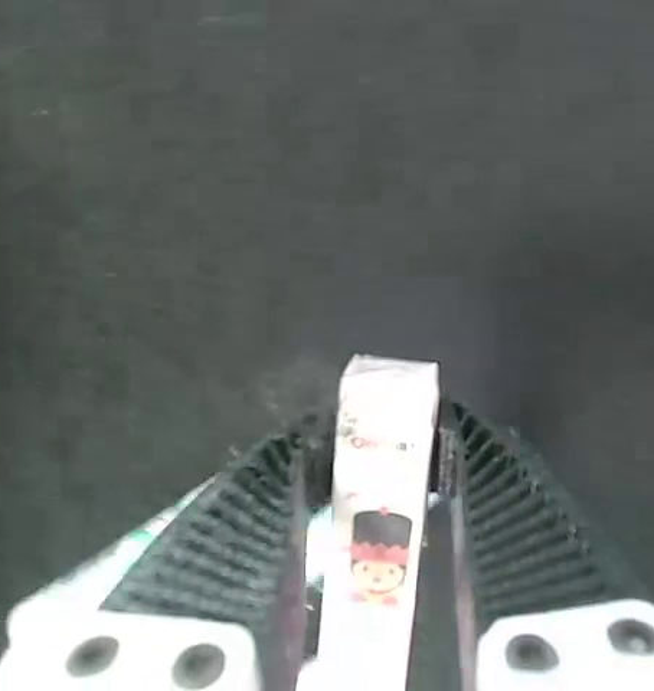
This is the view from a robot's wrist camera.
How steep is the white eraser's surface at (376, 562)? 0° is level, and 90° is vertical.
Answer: 9°
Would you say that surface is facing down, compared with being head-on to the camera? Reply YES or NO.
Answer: YES
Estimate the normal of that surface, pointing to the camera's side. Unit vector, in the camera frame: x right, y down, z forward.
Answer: (-0.18, 0.32, -0.93)
